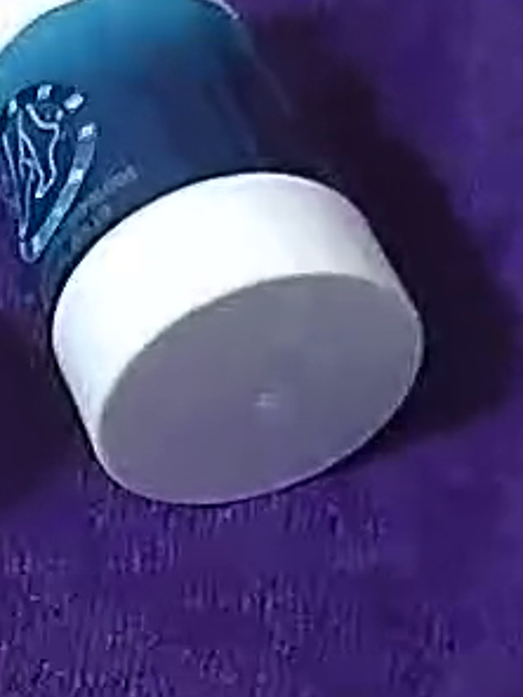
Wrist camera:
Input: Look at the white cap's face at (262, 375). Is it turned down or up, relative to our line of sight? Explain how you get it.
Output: Normal (right, down, forward): (0.33, 0.70, -0.63)
Result: down
